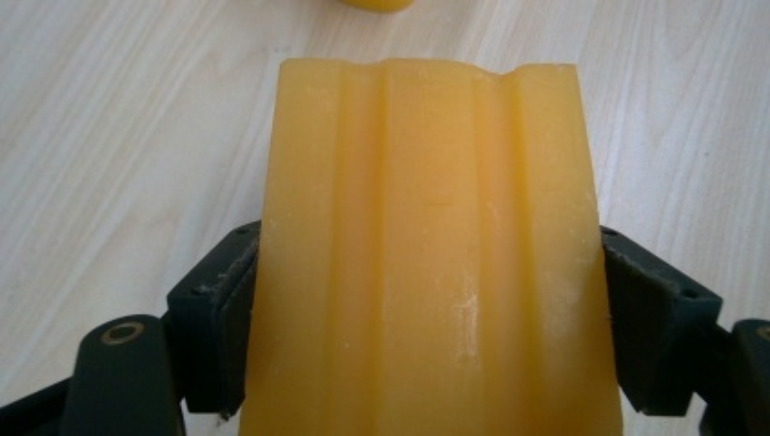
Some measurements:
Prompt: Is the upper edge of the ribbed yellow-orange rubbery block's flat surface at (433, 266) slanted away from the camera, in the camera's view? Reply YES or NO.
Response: YES

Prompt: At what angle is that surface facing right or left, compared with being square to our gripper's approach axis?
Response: 0°

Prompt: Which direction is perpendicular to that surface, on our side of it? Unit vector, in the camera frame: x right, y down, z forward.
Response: (-0.01, -0.26, -0.97)

